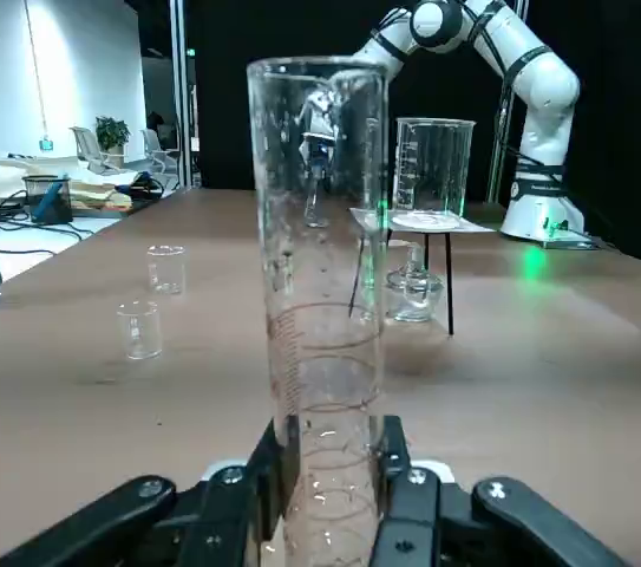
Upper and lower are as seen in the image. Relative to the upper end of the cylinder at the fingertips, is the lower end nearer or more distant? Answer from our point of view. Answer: more distant
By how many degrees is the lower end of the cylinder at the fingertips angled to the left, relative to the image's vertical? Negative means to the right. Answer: -3
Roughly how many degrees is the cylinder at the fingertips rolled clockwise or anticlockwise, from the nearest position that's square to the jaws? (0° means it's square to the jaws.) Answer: 1° anticlockwise
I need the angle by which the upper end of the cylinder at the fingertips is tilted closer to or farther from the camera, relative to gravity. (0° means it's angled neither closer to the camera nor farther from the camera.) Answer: 4° farther from the camera
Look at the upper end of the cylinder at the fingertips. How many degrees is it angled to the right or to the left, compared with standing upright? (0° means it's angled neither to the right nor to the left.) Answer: 5° to the left
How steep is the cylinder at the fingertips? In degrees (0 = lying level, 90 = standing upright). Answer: 84°
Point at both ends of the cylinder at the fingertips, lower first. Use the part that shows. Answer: (338, 566) and (311, 58)
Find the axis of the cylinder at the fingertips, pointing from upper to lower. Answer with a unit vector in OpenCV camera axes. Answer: (0.05, 0.97, 0.25)
